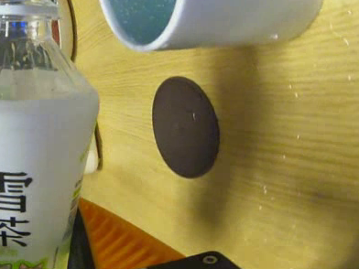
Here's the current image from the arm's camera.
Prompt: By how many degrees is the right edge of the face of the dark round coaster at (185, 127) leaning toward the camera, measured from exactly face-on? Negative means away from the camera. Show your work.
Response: Normal (right, down, forward): (-0.79, 0.21, -0.57)
Result: 53

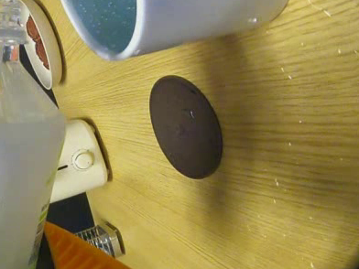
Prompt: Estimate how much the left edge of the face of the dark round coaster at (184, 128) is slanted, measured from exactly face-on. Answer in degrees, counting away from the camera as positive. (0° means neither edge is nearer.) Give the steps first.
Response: Normal (right, down, forward): (-0.77, 0.32, -0.55)
Result: 53

